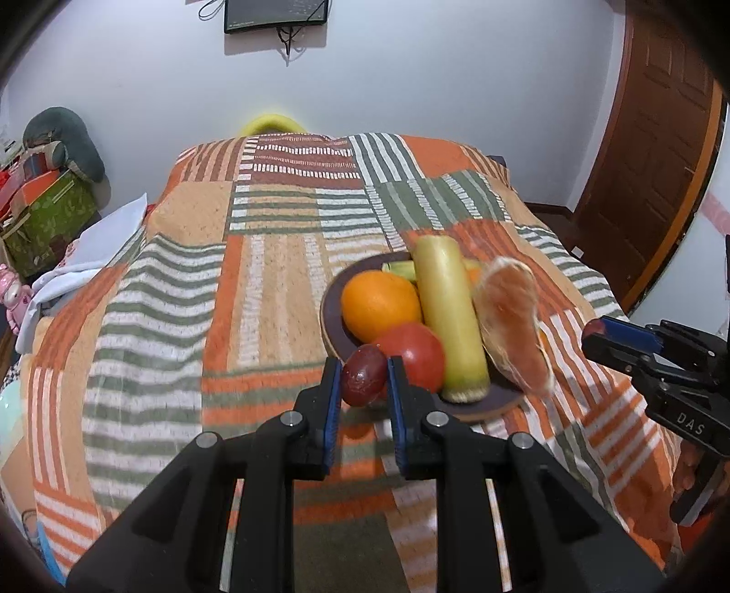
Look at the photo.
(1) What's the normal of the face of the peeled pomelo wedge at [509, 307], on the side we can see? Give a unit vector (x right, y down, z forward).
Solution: (-0.68, 0.46, -0.57)
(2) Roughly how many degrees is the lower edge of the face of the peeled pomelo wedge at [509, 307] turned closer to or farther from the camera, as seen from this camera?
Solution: Farther from the camera by 31°.
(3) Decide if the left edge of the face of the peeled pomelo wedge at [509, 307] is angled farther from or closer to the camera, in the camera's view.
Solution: Farther from the camera.
